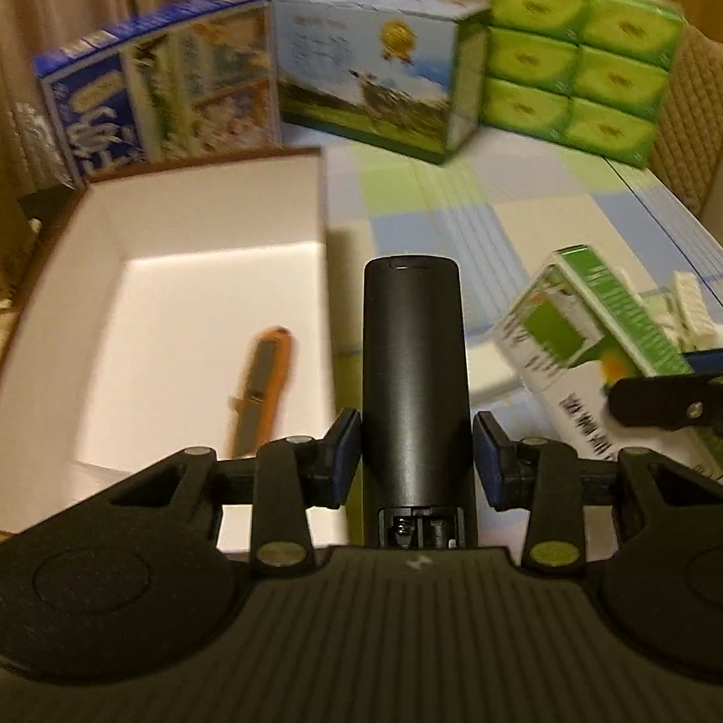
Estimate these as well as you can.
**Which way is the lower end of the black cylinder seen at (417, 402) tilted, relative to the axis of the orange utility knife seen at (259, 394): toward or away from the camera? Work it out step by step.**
Ends: lower (428, 549); upper (406, 255)
Axis, upper to lower (right, down, forward): (0.02, 0.92, -0.39)
Other ends: lower (240, 462); upper (280, 326)
Other axis, upper to lower: (-0.15, 0.82, -0.54)
Result: Away from the camera.

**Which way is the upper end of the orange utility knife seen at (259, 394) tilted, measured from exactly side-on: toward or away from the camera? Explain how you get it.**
Ends: upper (280, 326); lower (240, 462)
Axis, lower to upper (right, down, forward): (0.15, -0.82, 0.54)
Result: Away from the camera.

